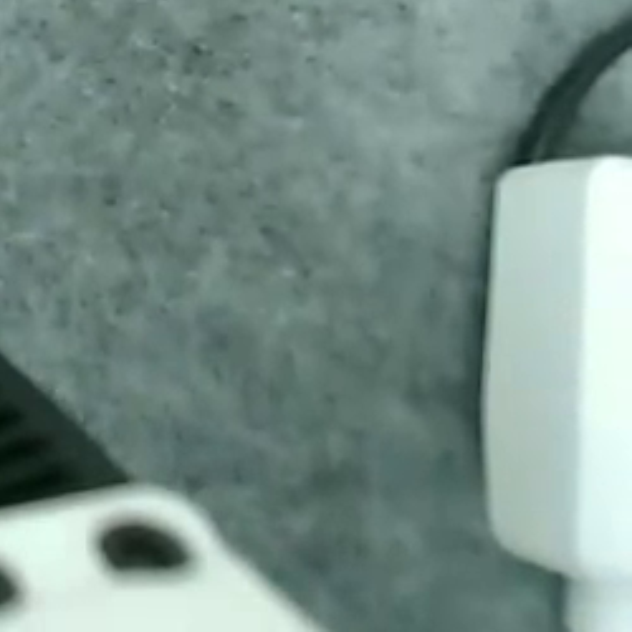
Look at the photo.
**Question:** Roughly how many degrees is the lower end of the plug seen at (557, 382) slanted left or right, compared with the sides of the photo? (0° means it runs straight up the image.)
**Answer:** 1° left

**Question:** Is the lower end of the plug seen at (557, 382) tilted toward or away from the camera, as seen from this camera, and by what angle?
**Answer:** 3° toward

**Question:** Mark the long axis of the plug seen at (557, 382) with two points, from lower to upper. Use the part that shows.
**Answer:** (552, 626) and (557, 154)

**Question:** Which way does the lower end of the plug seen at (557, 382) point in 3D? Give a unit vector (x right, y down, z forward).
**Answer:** [-0.09, 0.99, -0.07]

